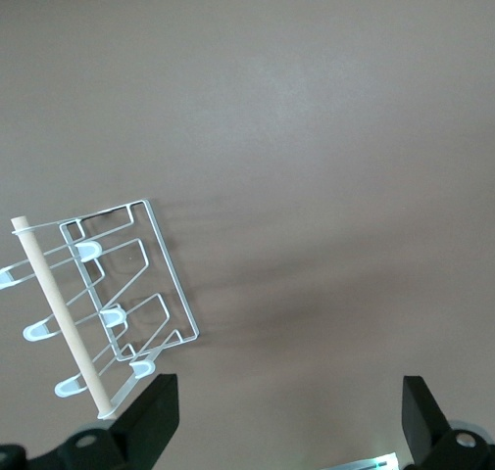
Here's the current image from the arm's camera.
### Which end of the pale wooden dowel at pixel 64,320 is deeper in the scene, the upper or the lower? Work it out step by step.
Ends: lower 110,419; upper 17,217
Axis, upper to lower (right, down, forward): [0.30, 0.94, 0.16]
Result: Lower.

